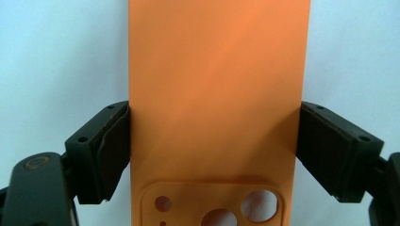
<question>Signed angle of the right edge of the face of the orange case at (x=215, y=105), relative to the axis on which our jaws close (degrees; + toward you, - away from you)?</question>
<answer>-1</answer>
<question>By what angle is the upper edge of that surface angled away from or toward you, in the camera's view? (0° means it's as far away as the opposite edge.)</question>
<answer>Toward me by 6 deg</answer>
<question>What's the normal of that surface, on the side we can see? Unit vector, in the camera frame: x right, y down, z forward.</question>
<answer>(0.01, 0.13, -0.99)</answer>
